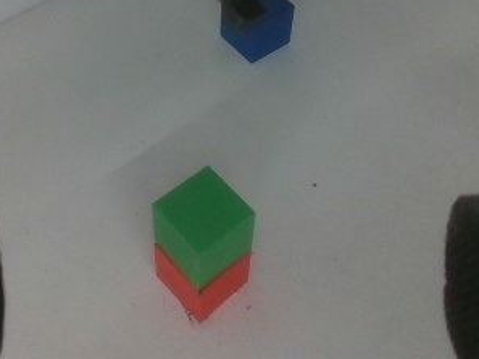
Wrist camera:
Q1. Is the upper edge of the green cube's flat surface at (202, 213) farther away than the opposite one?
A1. Yes

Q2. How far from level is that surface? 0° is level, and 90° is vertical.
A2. 4°

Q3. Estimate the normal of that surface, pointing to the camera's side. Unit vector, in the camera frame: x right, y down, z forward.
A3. (0.08, -0.51, -0.86)

